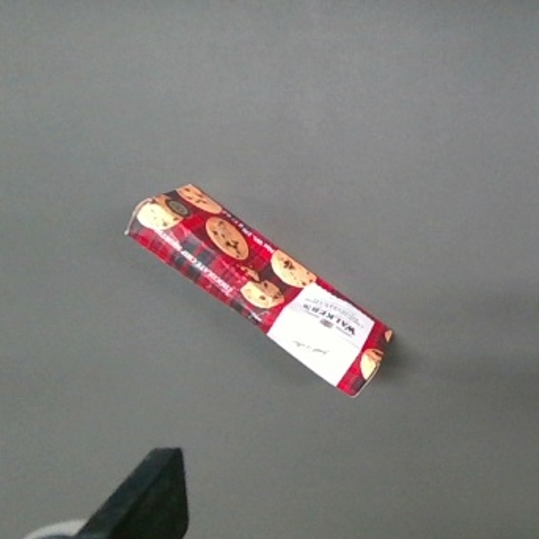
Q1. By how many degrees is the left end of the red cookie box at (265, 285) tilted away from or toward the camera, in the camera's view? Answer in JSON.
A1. {"direction": "away", "degrees": 7}

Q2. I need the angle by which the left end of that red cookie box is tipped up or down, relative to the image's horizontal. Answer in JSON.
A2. {"direction": "up", "degrees": 37}

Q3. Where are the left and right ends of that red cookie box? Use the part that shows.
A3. (145, 196) and (378, 368)

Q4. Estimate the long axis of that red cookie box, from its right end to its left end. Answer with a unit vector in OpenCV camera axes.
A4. (-0.79, -0.60, 0.13)

